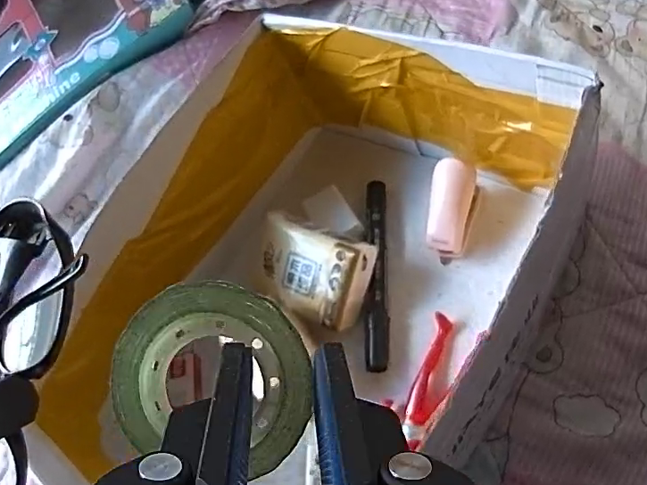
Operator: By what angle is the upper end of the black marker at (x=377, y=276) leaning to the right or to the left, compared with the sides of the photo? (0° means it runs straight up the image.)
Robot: 0°.
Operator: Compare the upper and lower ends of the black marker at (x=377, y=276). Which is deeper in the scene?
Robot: Upper.
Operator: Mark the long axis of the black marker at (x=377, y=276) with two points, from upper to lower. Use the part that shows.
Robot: (x=376, y=180) and (x=376, y=373)
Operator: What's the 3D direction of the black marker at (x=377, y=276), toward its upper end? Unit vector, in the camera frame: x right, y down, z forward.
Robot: [0.04, -0.87, 0.50]
